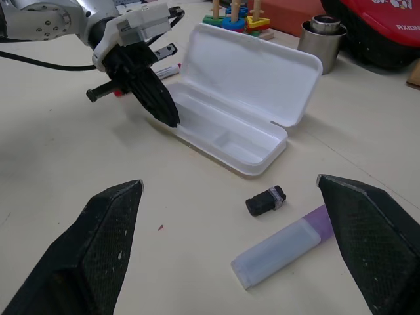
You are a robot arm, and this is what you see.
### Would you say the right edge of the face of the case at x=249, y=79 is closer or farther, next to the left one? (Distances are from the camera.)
closer

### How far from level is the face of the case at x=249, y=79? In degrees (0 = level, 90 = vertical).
65 degrees

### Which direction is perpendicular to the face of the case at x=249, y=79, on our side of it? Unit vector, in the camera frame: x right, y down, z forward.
[-0.58, 0.18, -0.79]

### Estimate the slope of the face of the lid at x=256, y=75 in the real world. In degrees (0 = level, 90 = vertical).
65 degrees

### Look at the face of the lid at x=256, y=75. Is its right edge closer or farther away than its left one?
closer

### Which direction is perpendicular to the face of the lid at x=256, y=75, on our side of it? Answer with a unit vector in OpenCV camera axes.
[-0.58, 0.19, -0.79]

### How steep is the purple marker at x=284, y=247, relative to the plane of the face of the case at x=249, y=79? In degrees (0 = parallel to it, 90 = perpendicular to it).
51 degrees

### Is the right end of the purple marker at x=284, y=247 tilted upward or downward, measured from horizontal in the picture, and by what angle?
32 degrees up

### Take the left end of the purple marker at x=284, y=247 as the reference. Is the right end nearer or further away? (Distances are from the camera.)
further away

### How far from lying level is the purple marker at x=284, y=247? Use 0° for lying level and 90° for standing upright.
8 degrees

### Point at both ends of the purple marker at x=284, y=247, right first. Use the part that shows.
x=333, y=216 and x=237, y=276

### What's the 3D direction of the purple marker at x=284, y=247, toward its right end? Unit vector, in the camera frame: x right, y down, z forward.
[0.87, -0.42, 0.25]

